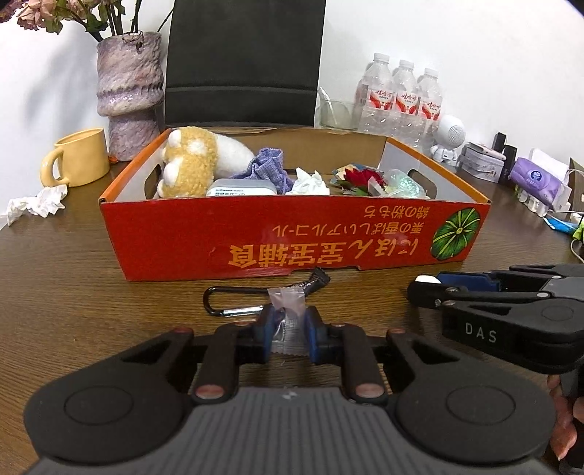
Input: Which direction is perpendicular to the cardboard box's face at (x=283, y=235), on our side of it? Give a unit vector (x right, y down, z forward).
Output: [0.18, 0.61, -0.77]
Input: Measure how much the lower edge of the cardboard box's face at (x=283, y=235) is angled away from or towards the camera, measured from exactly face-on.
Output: 37 deg away from the camera
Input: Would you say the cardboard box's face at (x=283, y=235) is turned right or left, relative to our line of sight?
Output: right
